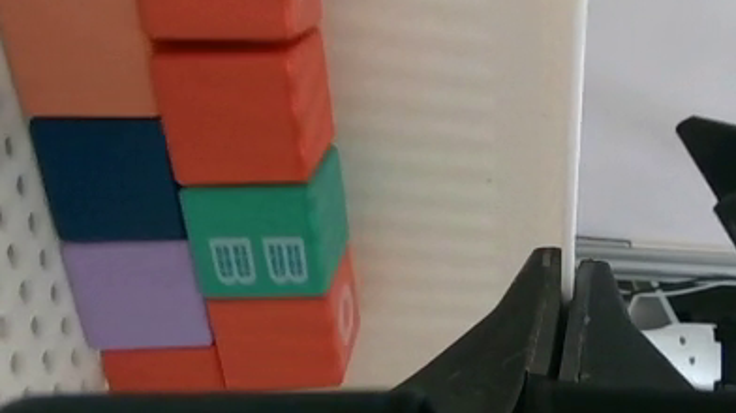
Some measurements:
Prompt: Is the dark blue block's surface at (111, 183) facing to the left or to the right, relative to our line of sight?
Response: Left

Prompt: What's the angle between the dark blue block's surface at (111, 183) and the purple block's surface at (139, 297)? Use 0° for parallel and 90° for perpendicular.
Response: 4°

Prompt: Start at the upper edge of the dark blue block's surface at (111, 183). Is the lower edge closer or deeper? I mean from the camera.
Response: Deeper

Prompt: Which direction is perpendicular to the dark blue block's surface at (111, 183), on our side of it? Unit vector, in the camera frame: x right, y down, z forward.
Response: [-0.12, 0.41, -0.91]

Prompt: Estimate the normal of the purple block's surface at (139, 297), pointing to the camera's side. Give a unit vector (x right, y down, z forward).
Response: [-0.12, 0.46, -0.88]

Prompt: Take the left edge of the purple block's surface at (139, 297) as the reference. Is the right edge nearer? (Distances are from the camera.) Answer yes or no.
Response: Yes

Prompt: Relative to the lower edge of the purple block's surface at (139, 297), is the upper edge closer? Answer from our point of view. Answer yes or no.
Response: Yes

